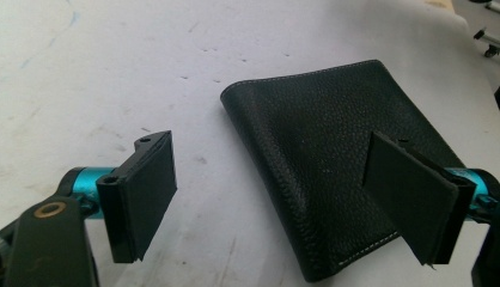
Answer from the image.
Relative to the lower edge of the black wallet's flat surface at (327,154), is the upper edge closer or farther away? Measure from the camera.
Farther away.

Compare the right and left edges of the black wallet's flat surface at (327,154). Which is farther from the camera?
Right.

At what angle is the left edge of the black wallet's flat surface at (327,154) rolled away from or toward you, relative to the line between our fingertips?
11 degrees toward.

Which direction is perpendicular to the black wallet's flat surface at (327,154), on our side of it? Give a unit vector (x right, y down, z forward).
x=0.21, y=-0.49, z=-0.85

